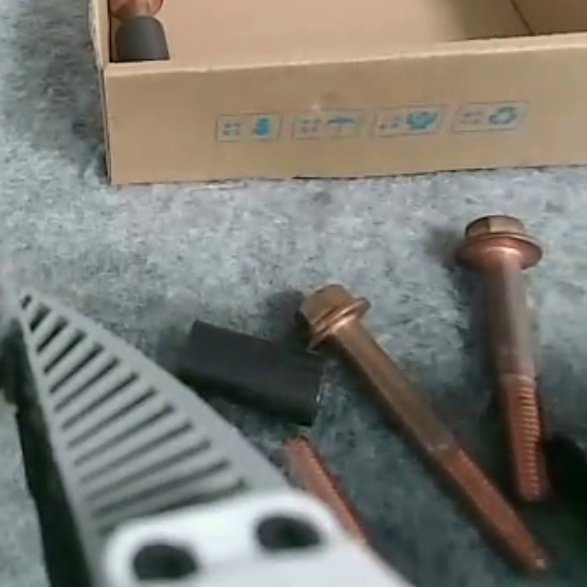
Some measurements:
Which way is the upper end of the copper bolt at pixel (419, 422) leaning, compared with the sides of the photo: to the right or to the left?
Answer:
To the left.
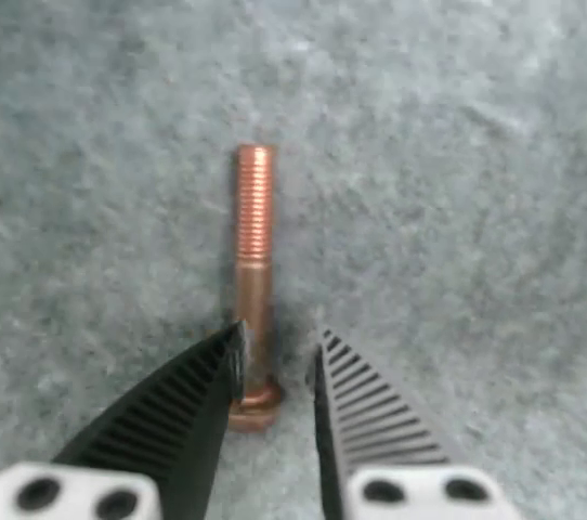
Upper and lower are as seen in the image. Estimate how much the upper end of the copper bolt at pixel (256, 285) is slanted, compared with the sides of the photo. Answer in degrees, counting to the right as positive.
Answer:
-2
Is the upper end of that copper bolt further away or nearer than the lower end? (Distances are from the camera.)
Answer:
Nearer.
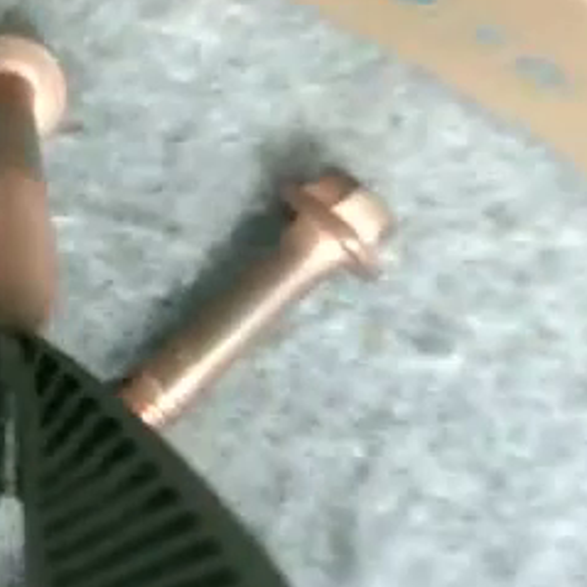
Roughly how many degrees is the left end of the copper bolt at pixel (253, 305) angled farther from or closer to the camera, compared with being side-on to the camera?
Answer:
2° closer to the camera.
